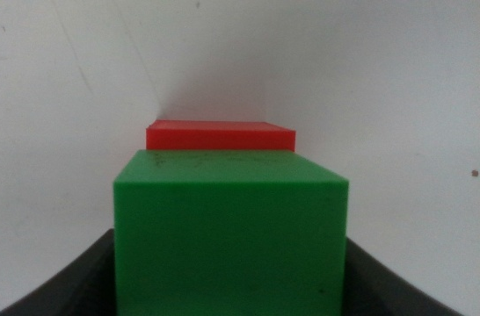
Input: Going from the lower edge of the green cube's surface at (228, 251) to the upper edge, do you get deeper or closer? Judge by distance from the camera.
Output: Closer.
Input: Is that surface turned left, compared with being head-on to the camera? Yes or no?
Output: No.
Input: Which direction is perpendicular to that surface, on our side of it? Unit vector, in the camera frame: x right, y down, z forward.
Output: [0.20, 0.13, -0.97]
